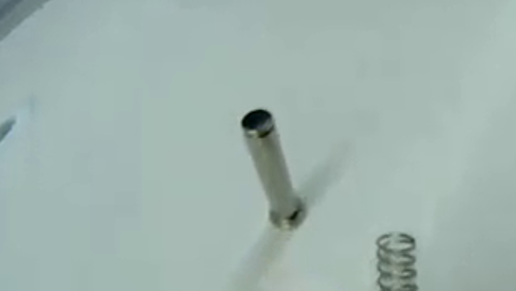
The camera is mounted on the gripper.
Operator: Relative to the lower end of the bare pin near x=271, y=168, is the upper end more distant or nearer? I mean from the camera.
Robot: nearer
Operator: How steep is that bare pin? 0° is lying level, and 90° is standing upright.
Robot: 90 degrees
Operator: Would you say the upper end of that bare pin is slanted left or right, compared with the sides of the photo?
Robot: left
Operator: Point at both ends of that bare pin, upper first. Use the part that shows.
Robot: x=253, y=110 and x=291, y=226
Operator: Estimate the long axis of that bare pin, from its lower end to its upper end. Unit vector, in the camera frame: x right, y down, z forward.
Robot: (-0.24, -0.69, -0.69)
